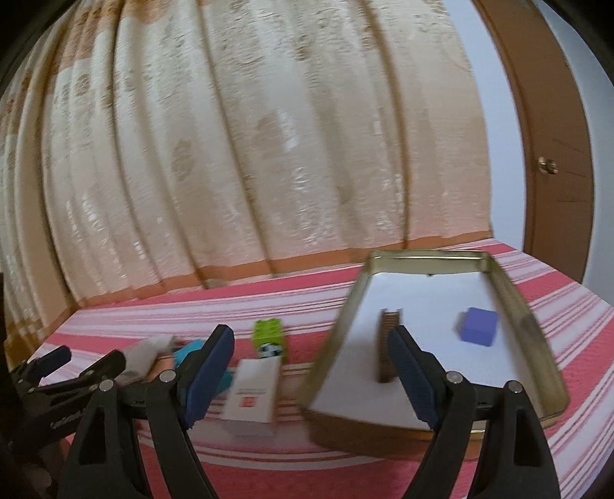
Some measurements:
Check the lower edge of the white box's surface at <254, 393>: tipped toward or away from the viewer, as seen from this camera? toward the viewer
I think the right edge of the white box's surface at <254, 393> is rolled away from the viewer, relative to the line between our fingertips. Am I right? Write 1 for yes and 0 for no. 0
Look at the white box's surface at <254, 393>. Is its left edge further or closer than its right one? further
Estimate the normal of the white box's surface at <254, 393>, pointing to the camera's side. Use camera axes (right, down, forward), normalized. x=-0.15, y=-0.94, z=-0.30
